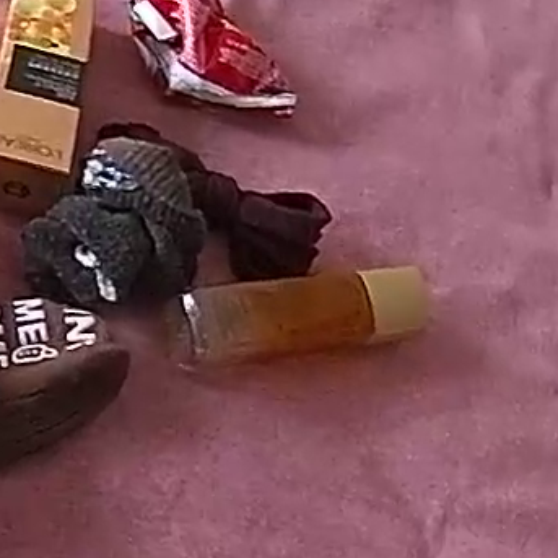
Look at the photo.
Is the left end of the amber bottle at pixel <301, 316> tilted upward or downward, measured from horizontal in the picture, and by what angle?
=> 8 degrees downward.
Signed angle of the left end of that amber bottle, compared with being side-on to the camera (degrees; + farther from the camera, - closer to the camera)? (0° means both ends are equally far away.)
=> -35
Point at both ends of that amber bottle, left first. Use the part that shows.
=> <171, 334> and <429, 298>
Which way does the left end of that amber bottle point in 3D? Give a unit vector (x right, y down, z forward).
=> x=-0.83, y=0.10, z=-0.55
